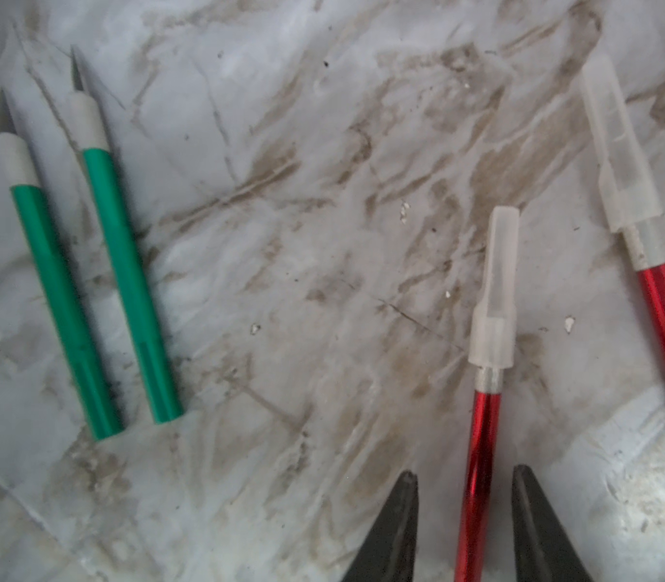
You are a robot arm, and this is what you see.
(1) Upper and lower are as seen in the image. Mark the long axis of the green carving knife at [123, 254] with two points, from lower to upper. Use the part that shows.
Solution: [170, 420] and [64, 47]
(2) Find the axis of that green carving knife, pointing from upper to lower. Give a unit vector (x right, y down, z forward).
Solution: x=0.28, y=0.94, z=-0.19
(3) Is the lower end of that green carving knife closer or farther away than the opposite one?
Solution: closer
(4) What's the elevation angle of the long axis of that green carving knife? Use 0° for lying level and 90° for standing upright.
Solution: 1 deg
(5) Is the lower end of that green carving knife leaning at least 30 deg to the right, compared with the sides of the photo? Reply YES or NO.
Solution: NO
